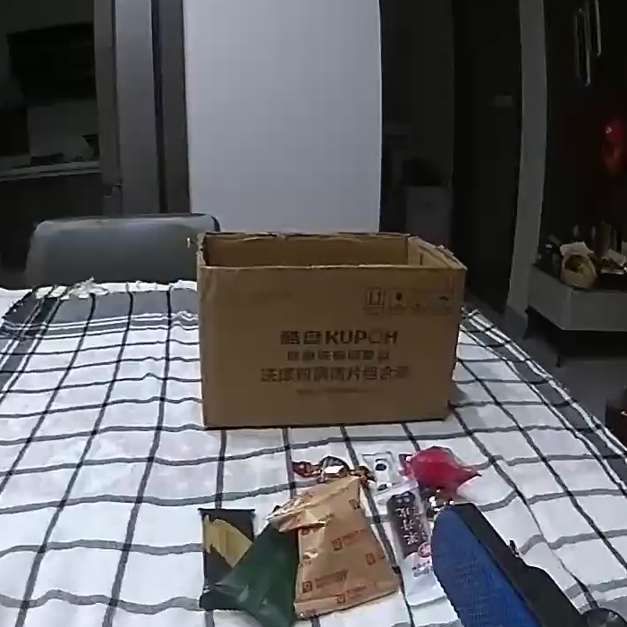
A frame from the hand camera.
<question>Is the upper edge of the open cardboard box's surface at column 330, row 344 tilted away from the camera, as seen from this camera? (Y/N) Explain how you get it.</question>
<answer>Normal (right, down, forward): (0.16, 0.35, -0.92)
Result: N</answer>
